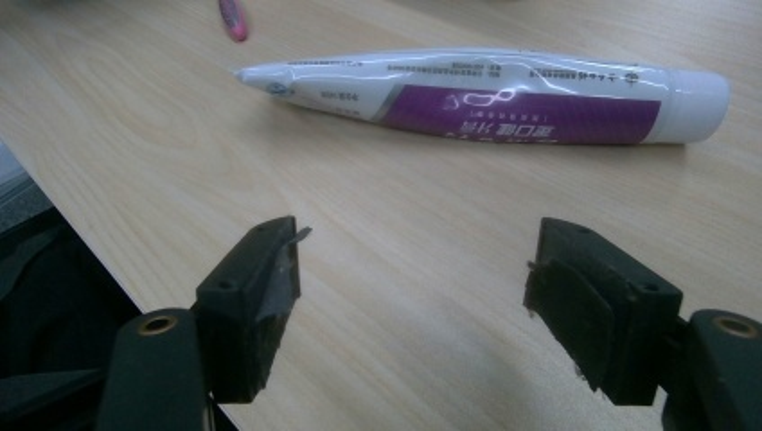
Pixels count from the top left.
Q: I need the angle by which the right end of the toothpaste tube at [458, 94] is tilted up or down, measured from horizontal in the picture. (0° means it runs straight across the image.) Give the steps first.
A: Ends: right [725, 113]; left [238, 79]
Result: Down by 4 degrees.
